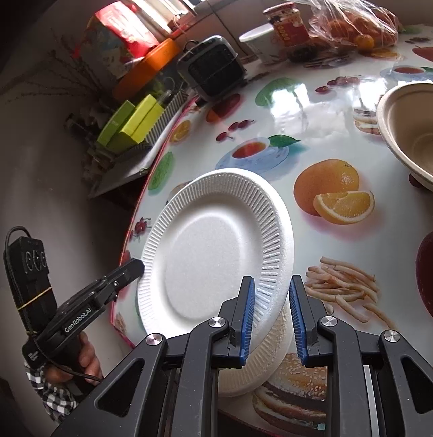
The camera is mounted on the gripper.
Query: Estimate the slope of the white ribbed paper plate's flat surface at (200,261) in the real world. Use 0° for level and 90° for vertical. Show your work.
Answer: Normal (right, down, forward): (-0.62, -0.39, -0.68)
Up: (-0.63, -0.39, -0.67)
Result: 1 degree
